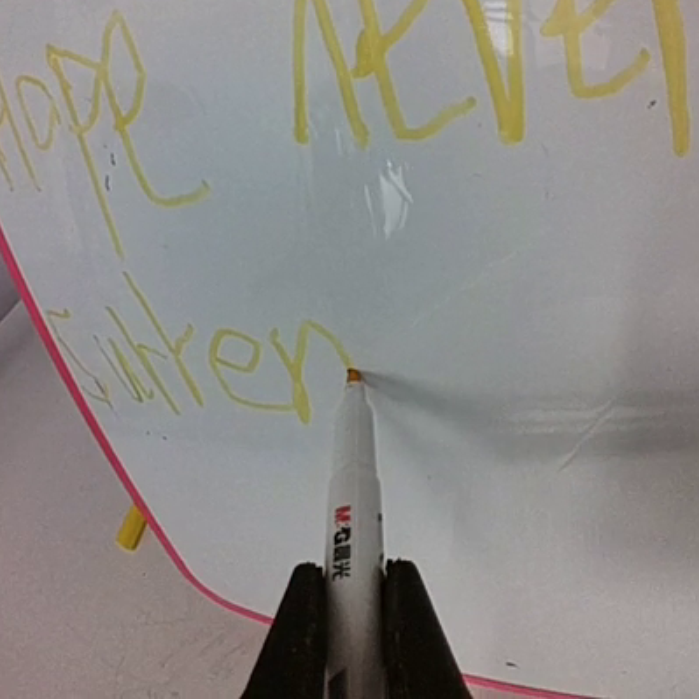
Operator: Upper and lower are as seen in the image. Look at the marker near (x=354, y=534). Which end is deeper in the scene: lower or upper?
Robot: upper
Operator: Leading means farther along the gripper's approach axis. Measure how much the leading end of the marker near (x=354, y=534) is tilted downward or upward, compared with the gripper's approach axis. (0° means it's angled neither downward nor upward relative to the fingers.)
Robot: 3 degrees down
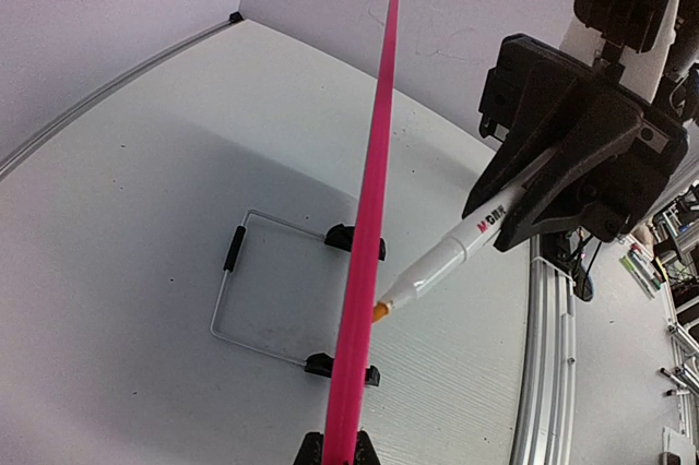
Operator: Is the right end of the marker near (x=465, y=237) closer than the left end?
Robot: no
